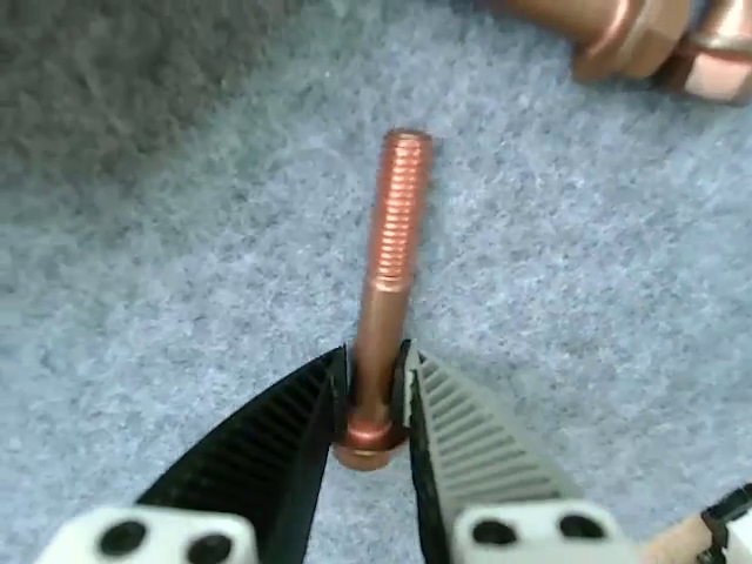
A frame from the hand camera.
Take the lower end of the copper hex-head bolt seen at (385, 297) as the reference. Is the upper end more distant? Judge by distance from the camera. No.
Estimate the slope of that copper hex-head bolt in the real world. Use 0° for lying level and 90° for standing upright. 0°.
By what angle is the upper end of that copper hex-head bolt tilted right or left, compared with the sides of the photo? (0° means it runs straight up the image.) Right by 8°.
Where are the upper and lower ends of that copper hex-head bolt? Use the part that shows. (410, 129) and (360, 469)
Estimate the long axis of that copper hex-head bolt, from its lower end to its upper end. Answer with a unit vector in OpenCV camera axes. x=0.12, y=-0.86, z=-0.50
